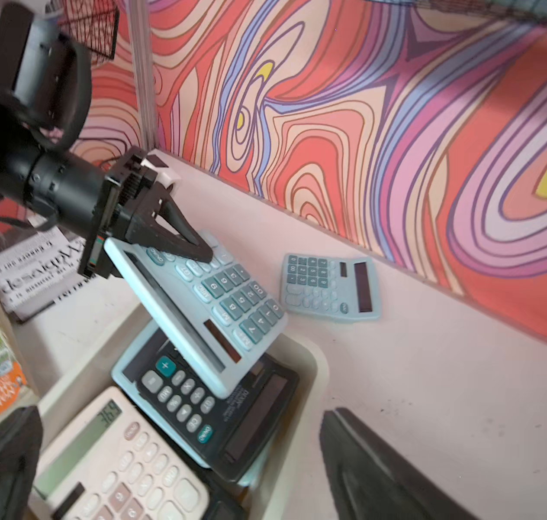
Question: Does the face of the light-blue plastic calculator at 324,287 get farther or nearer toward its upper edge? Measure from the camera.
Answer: farther

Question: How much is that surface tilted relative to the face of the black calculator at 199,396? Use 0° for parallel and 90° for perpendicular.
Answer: 4°

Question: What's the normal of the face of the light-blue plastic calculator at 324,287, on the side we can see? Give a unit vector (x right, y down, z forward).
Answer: x=0.06, y=-0.67, z=-0.74

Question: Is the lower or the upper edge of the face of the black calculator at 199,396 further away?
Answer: the upper edge

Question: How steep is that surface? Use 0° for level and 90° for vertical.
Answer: 9°

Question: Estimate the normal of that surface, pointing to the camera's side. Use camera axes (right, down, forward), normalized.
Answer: x=0.06, y=-0.72, z=-0.69

